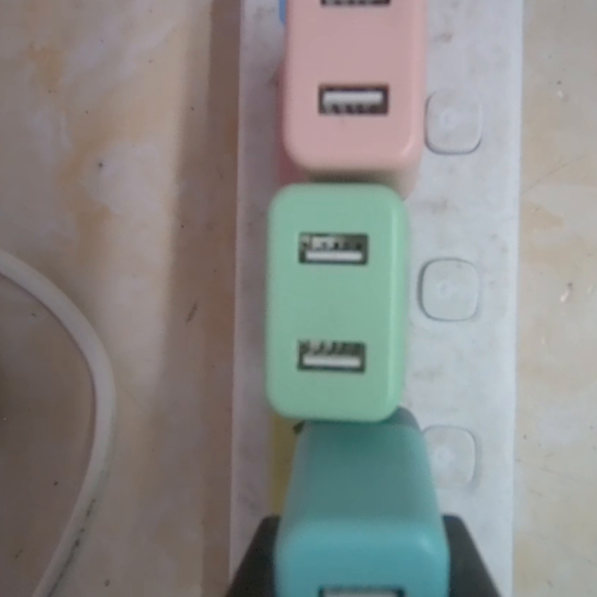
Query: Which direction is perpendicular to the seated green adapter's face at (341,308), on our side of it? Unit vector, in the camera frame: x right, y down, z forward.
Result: x=-0.19, y=0.07, z=-0.98
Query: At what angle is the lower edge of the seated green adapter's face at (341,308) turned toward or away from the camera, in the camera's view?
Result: Away from the camera by 5 degrees.
